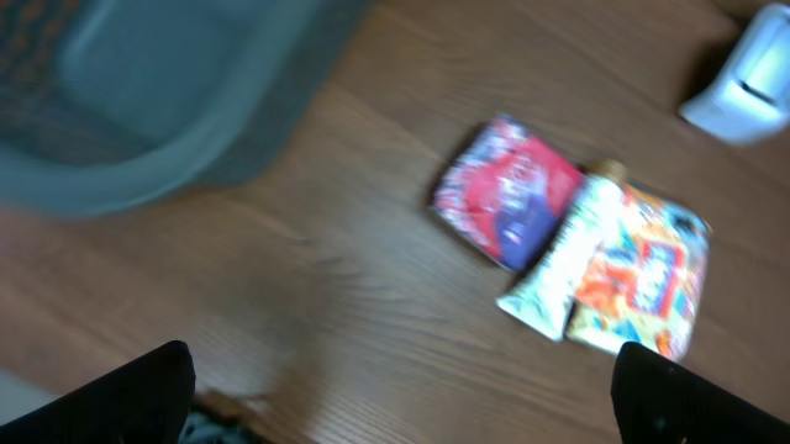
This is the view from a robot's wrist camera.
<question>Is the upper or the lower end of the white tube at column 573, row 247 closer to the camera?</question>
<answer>lower</answer>
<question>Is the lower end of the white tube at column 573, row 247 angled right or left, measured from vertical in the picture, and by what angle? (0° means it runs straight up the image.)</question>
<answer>left by 28 degrees</answer>
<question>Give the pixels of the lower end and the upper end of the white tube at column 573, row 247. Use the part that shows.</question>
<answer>column 531, row 327 and column 618, row 163</answer>
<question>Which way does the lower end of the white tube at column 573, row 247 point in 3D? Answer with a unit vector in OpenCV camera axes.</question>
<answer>(-0.51, 0.85, -0.12)</answer>
